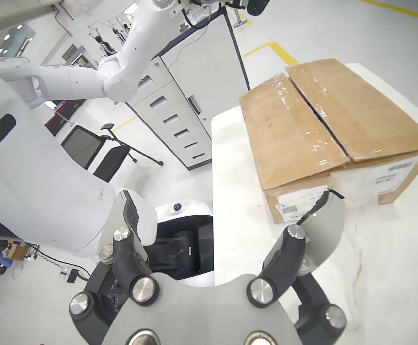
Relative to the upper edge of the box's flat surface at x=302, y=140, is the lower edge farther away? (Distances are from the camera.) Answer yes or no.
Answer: no
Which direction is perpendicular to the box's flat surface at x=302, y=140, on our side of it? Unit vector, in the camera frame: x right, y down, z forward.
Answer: [-0.45, -0.54, -0.71]
